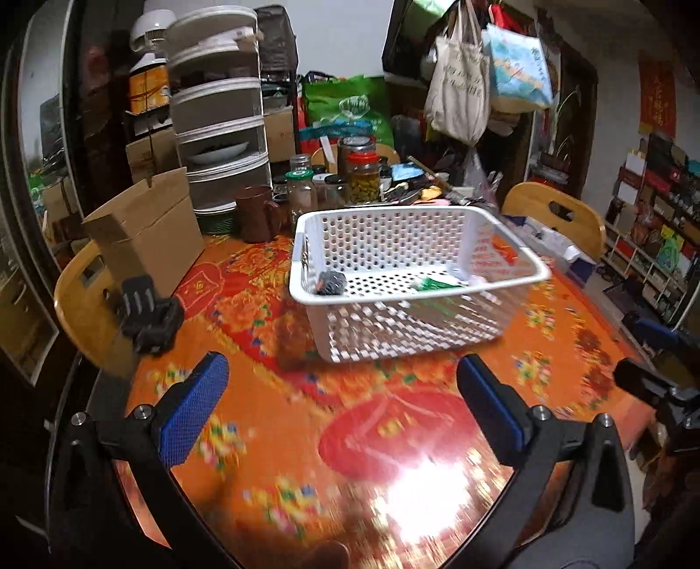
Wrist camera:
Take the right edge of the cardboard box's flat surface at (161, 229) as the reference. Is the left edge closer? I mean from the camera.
yes
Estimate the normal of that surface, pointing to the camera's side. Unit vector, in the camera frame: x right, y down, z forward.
[1.00, -0.01, 0.00]
